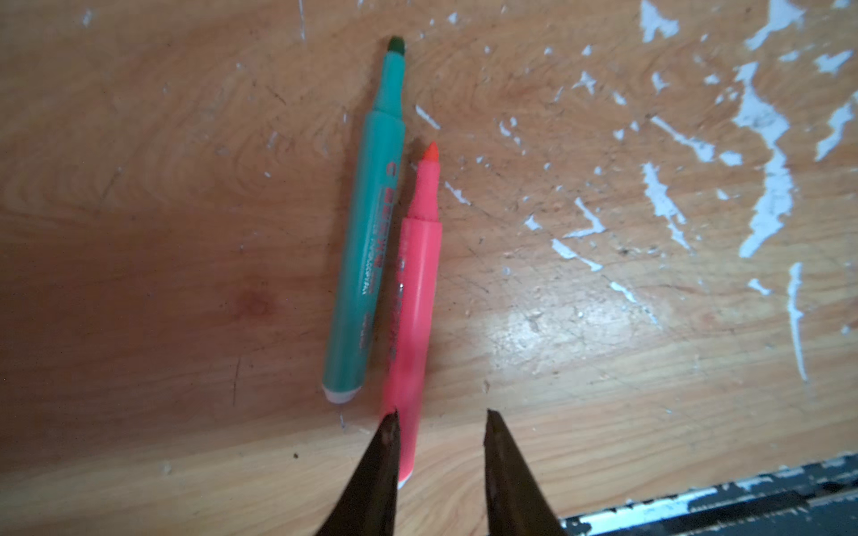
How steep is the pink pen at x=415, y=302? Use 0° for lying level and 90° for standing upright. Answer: 4 deg
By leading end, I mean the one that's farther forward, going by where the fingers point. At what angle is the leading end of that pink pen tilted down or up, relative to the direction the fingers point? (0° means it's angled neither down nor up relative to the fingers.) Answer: 66 deg up
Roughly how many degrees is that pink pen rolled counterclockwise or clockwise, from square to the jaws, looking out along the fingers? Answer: 6 deg clockwise
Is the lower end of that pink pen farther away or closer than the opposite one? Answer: farther away
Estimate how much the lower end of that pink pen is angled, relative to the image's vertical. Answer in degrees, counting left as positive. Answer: 5
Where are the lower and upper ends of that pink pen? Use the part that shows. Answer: x=399, y=487 and x=429, y=142
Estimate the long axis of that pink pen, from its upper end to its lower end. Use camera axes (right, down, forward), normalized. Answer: [-0.09, 0.99, 0.08]
